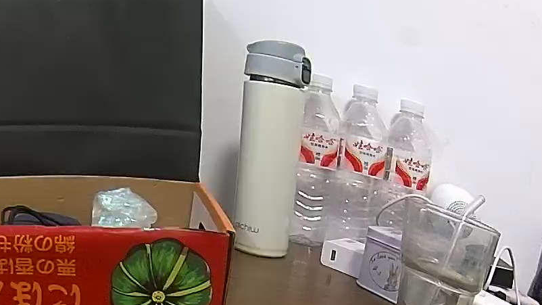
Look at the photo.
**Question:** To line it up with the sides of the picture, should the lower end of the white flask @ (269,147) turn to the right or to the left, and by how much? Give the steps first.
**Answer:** Ends: lower (256,255); upper (278,40)
Result: Turn it to the right by 6°.

